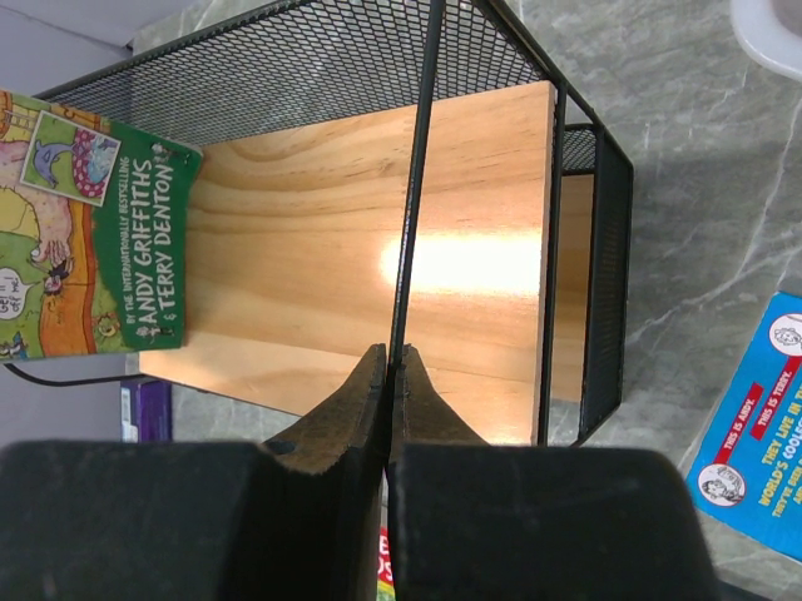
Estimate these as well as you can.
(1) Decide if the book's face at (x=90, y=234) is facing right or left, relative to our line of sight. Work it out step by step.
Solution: Normal (right, down, forward): [0.82, 0.19, -0.55]
Result: right
